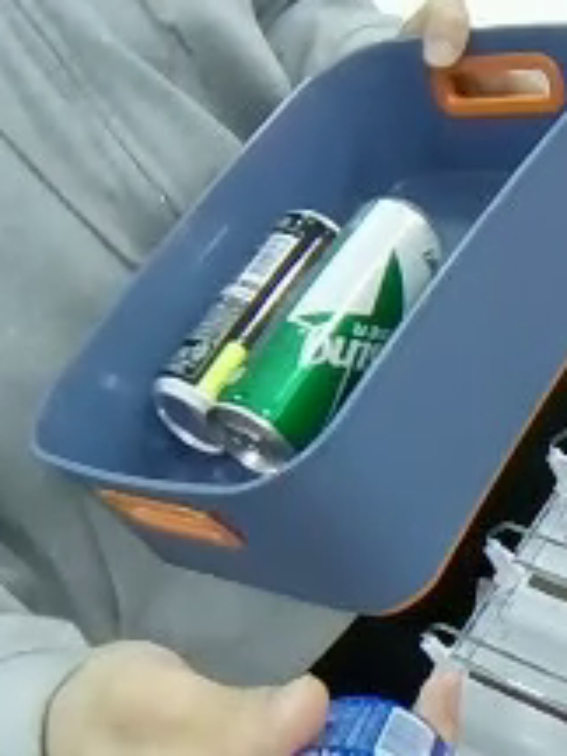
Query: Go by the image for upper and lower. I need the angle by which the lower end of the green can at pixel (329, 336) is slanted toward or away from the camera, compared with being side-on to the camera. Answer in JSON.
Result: {"direction": "toward", "degrees": 20}
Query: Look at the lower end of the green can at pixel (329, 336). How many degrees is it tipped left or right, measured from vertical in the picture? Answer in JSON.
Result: {"direction": "left", "degrees": 37}
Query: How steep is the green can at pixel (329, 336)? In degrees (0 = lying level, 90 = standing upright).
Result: 3°.
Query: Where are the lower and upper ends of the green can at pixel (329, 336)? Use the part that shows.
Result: (240, 460) and (423, 215)
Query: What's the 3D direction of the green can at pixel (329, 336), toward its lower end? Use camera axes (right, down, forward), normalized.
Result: x=-0.57, y=0.77, z=-0.29
